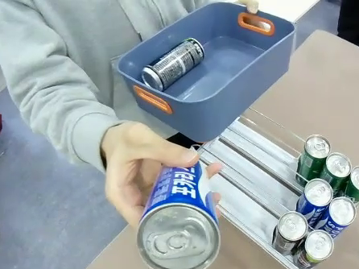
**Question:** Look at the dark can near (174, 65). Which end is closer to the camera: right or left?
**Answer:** left

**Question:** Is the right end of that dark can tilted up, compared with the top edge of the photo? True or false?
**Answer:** true

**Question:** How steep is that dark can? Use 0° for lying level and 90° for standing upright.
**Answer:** 5 degrees

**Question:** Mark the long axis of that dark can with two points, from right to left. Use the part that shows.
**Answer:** (201, 45) and (146, 85)

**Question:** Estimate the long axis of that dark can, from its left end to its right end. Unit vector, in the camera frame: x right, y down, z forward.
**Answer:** (0.68, -0.62, 0.39)

